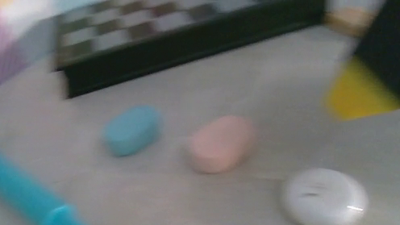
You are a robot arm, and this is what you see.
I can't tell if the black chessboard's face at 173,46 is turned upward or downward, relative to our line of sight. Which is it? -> Downward
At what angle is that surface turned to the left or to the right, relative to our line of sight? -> To the right by 13°
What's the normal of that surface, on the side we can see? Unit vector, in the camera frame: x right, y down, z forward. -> x=0.28, y=0.48, z=-0.83
